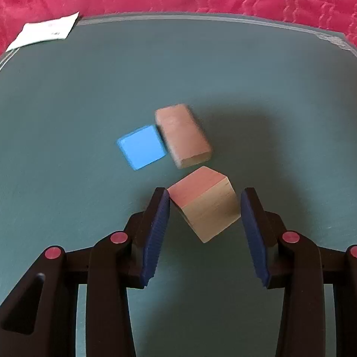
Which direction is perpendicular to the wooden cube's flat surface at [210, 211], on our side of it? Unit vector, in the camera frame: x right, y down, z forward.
(0.31, 0.36, -0.88)
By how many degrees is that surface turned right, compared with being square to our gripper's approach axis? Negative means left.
24
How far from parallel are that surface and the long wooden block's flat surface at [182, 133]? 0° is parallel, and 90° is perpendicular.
54°.
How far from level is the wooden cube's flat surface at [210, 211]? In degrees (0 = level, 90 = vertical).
55°.
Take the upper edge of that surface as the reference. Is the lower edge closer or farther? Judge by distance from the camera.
Farther.
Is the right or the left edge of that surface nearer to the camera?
The left edge.
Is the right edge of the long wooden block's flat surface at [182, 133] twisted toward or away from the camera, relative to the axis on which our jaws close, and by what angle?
Away from the camera by 4°.
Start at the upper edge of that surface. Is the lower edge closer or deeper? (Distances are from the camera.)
Closer.
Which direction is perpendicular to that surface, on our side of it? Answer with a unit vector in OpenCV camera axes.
(-0.01, -0.49, -0.87)
